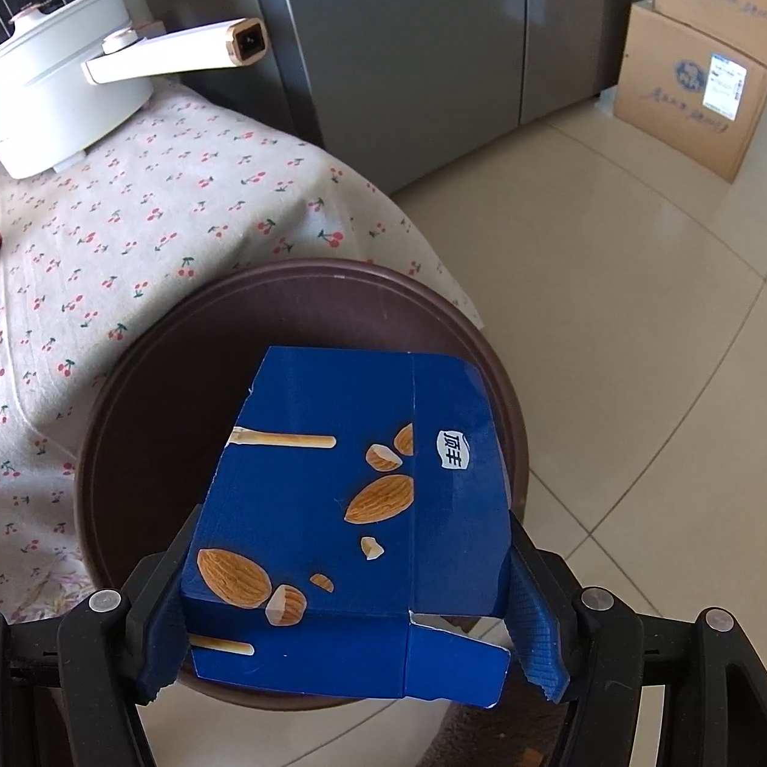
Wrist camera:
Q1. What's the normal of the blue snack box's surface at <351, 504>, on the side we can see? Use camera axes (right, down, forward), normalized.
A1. x=0.04, y=-0.77, z=-0.64

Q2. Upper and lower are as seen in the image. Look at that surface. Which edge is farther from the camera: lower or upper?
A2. The upper edge

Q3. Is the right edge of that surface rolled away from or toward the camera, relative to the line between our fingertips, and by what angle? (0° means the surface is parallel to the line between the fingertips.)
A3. 1 degree toward the camera

